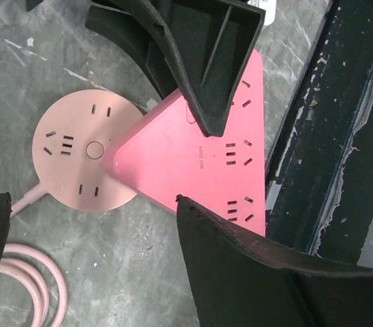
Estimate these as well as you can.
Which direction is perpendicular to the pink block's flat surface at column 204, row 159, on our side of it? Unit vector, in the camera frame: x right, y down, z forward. x=0.47, y=0.08, z=-0.88
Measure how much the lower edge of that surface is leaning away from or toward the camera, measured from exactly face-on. away by 5°
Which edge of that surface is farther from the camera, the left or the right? right
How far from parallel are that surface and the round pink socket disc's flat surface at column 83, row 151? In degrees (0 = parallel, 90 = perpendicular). 9°
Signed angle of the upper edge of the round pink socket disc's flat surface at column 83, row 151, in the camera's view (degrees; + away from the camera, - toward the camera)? 5
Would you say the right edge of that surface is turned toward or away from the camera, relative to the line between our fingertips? away
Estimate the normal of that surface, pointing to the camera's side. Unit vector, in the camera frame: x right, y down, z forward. x=0.40, y=-0.04, z=-0.92
